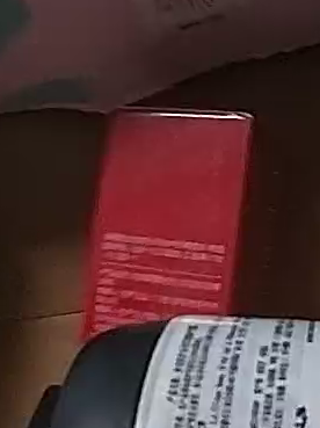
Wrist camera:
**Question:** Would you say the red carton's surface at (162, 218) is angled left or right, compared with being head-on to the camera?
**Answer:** Left.

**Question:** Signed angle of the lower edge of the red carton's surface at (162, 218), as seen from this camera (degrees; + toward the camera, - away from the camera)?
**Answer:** 8

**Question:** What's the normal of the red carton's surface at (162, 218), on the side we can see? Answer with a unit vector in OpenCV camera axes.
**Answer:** (-0.32, -0.13, -0.94)

